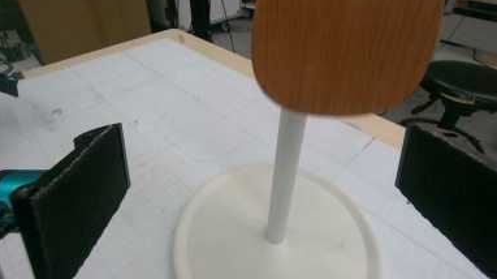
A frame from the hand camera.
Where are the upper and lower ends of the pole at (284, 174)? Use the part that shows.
(294, 108) and (274, 243)

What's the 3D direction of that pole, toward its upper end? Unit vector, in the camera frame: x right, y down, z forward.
x=0.03, y=-0.78, z=-0.63

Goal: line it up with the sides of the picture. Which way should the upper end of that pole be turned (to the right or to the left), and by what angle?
turn it left by 9 degrees

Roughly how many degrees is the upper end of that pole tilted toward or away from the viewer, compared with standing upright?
away by 1 degree

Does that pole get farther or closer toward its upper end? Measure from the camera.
closer

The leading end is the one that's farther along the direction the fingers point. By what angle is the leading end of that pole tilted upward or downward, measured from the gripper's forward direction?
down by 72 degrees

